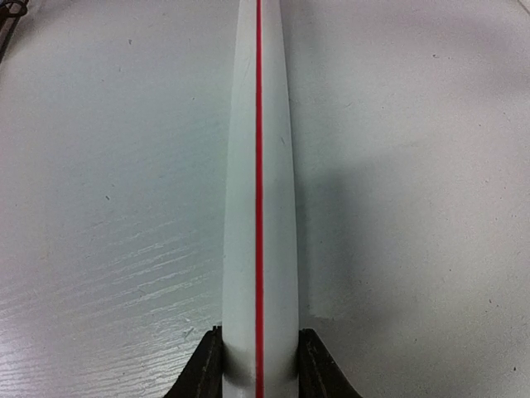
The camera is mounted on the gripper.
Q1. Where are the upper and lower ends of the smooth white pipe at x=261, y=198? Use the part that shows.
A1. x=259, y=0 and x=262, y=397

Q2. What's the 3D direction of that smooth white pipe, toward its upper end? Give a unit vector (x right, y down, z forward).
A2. (-0.01, -0.93, 0.36)

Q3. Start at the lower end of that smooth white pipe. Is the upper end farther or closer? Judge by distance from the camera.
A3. farther

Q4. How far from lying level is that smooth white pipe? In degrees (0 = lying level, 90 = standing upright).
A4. 1 deg

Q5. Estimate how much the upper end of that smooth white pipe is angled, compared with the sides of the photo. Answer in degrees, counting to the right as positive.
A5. 0

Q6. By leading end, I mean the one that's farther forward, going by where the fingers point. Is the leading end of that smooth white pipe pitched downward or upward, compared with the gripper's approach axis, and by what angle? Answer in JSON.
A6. {"direction": "up", "degrees": 43}

